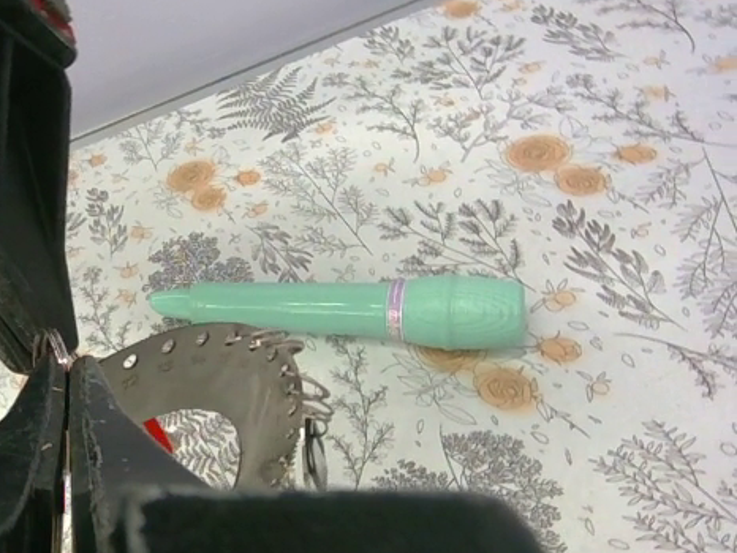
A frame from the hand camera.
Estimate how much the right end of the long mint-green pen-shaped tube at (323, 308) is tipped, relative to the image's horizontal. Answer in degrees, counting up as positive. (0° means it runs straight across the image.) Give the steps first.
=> Ends: right (526, 318); left (150, 300)
Result: -3
